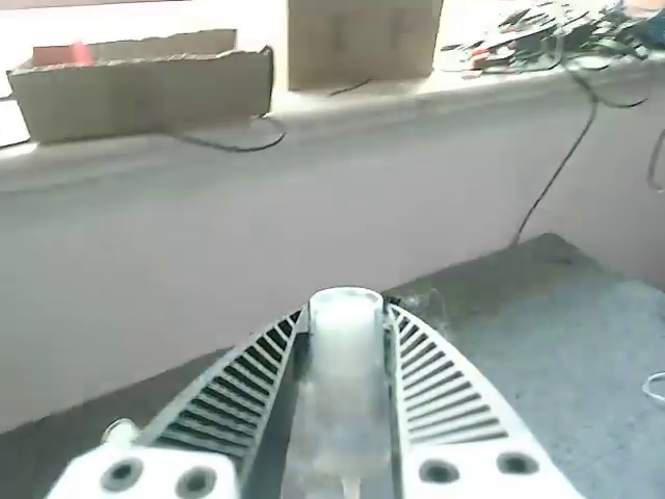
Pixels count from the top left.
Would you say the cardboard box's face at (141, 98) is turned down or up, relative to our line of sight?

Down.

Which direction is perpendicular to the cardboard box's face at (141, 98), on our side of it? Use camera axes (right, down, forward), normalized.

x=0.27, y=0.65, z=-0.71

